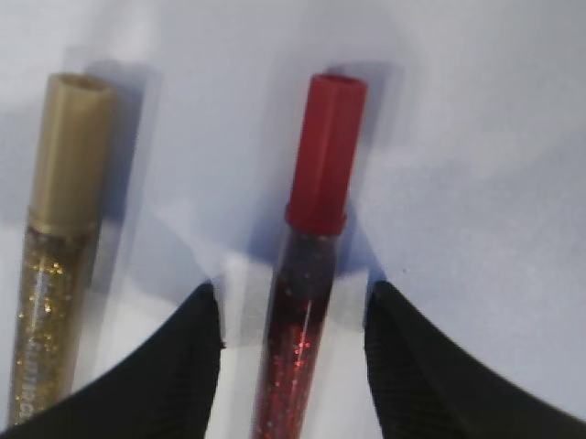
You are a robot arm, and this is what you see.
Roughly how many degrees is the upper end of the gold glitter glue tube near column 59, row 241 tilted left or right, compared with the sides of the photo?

Right by 8°.

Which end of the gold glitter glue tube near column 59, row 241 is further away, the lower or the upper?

The lower end.

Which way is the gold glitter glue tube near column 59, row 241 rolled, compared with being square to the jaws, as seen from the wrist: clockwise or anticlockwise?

Clockwise.

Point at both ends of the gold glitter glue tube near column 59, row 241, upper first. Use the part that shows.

column 82, row 74 and column 34, row 423

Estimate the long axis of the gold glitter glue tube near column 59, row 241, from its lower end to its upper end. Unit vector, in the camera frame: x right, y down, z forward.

[0.31, -0.86, -0.41]

